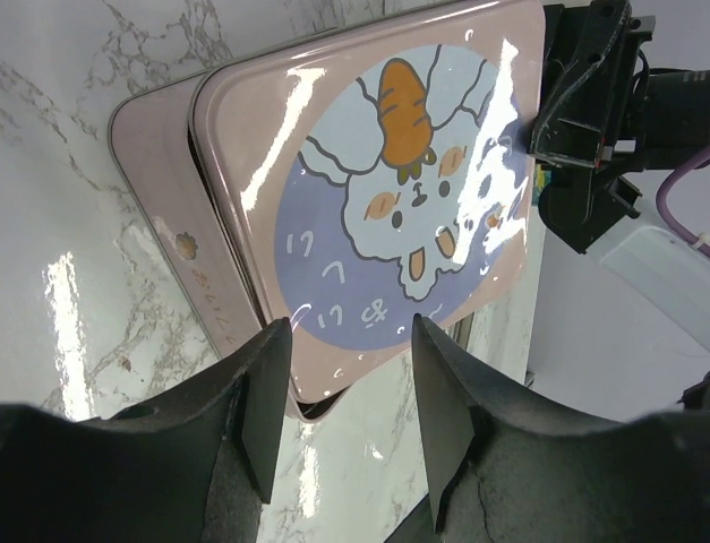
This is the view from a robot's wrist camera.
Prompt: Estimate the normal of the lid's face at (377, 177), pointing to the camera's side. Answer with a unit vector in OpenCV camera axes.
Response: (0.57, 0.43, -0.70)

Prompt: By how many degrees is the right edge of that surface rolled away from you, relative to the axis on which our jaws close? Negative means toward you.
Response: 34

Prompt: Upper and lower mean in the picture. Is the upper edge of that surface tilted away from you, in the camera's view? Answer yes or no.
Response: No

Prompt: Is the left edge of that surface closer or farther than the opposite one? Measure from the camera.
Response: Closer

